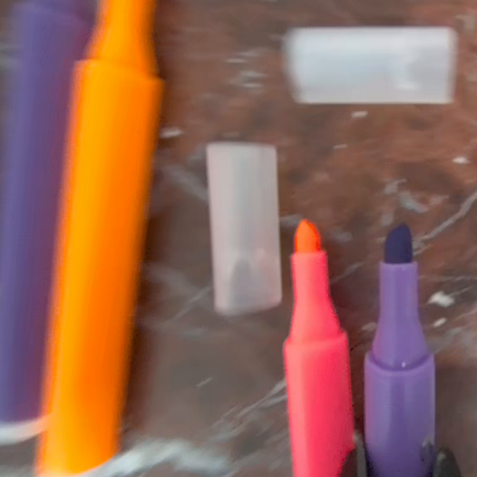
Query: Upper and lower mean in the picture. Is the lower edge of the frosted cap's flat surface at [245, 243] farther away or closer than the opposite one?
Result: Farther away
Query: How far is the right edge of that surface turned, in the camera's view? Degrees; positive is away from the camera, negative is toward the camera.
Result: -22
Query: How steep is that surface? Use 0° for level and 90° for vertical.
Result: 3 degrees
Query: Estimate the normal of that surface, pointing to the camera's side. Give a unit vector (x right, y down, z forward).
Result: x=-0.39, y=0.14, z=-0.91
